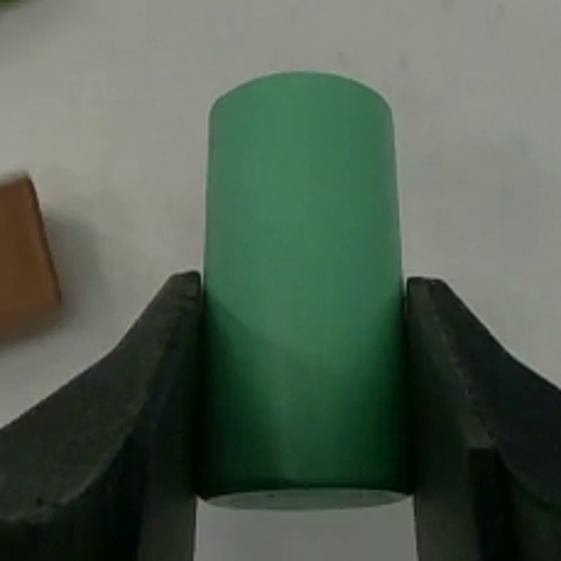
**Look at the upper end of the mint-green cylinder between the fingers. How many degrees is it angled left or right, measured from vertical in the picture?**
left by 2°

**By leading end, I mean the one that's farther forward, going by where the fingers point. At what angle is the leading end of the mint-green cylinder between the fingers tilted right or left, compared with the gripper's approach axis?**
left by 2°

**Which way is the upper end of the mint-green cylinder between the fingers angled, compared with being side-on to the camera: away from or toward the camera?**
away from the camera

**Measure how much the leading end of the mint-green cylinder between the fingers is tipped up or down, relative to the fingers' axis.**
up by 17°

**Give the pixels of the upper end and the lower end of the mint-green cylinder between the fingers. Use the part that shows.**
(295,72) and (308,509)

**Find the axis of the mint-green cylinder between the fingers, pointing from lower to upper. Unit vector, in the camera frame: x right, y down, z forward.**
[-0.02, -0.96, 0.28]

